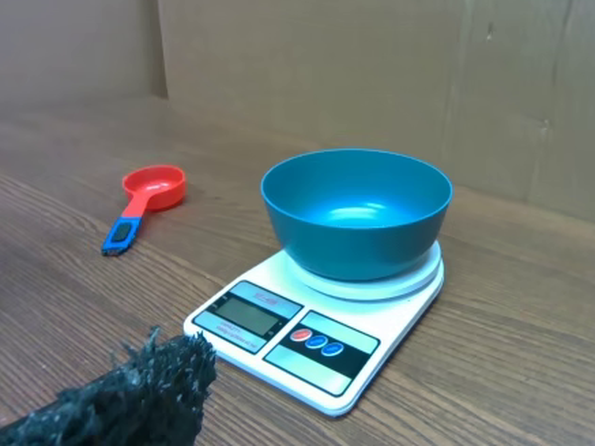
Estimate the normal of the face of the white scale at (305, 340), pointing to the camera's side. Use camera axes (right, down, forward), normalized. [-0.10, -0.83, -0.55]
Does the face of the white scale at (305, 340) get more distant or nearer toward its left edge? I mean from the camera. More distant.
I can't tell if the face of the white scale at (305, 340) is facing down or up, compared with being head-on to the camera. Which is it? Up.
